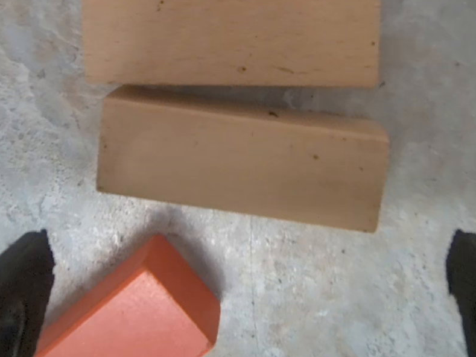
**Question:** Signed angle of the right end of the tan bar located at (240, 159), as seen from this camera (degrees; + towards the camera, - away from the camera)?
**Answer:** 1

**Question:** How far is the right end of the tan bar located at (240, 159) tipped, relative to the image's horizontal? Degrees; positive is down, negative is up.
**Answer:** 10

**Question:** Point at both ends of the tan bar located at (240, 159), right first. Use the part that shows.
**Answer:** (386, 184) and (96, 135)

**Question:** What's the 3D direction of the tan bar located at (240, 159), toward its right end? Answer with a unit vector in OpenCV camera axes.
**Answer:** (0.99, 0.16, -0.01)

